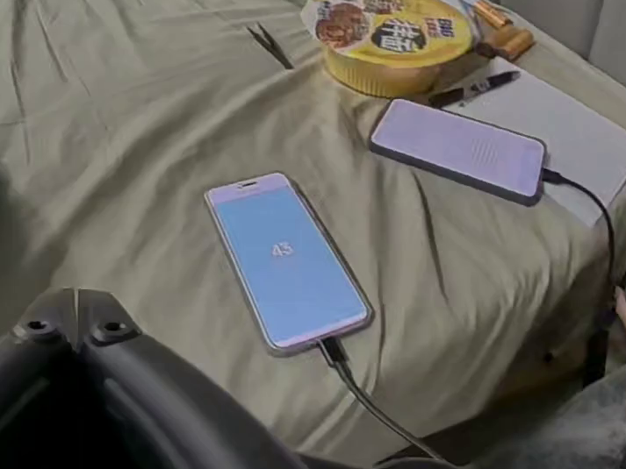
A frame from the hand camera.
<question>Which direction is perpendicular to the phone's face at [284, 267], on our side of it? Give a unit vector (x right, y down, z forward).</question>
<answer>(0.13, -0.65, -0.75)</answer>
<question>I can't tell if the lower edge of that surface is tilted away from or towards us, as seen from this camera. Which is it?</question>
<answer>towards</answer>
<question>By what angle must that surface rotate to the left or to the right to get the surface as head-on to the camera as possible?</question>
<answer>turn it 7 deg left</answer>
